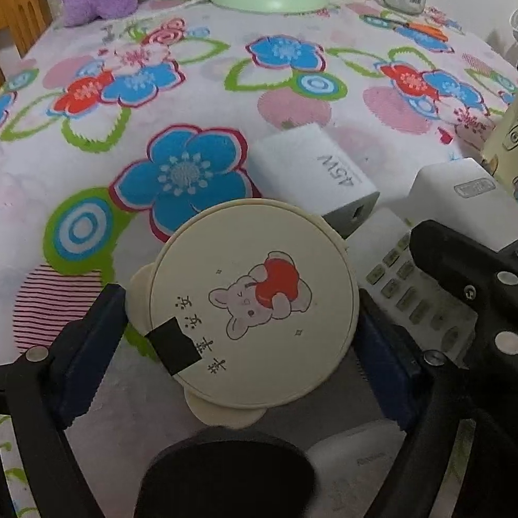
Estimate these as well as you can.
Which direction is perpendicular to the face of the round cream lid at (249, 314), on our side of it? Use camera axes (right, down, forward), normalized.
[-0.11, -0.24, -0.97]
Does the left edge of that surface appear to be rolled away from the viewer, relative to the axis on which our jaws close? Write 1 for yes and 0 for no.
1
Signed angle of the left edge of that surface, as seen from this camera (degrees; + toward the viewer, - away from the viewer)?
-8
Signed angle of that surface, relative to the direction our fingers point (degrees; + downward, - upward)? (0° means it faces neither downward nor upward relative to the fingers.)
-39
